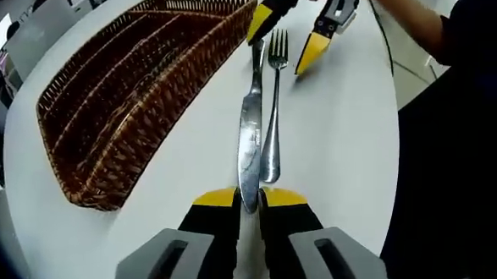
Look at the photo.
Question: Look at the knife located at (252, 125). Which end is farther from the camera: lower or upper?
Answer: Upper.

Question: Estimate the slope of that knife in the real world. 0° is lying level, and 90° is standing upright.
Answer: 1°.

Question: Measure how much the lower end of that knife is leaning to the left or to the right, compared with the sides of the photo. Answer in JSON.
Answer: {"direction": "left", "degrees": 5}

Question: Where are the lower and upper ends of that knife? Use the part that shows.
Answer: (243, 212) and (258, 39)

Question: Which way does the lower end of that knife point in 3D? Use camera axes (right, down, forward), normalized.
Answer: x=-0.08, y=0.90, z=-0.44

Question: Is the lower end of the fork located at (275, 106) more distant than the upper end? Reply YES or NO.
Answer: NO

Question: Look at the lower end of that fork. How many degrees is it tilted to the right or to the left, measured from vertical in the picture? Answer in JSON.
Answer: {"direction": "left", "degrees": 4}

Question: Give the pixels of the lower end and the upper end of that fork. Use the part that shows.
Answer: (268, 182) and (278, 29)

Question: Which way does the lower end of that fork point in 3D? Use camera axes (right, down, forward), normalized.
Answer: x=-0.15, y=0.89, z=-0.44

